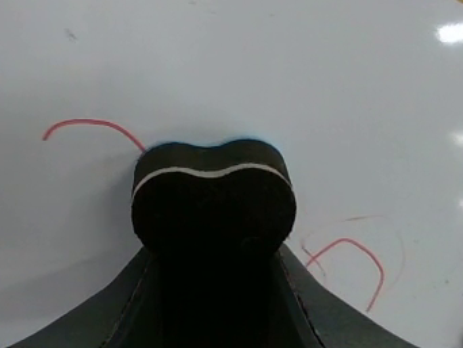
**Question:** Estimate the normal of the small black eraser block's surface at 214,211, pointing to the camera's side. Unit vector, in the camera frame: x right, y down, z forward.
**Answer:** x=0.08, y=0.28, z=-0.96

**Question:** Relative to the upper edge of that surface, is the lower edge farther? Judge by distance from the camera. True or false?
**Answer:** true

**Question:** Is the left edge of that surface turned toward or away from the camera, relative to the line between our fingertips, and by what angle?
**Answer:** 4 degrees toward the camera

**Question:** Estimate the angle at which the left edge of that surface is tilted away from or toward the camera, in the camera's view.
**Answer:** 3 degrees toward the camera

